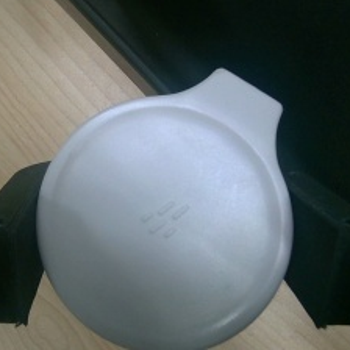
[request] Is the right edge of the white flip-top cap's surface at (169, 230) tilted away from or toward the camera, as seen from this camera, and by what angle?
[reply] 5 degrees away from the camera
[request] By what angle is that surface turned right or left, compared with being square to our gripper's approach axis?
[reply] 3 degrees left
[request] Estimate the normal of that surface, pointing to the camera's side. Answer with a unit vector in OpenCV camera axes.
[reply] x=0.11, y=-0.20, z=-0.97
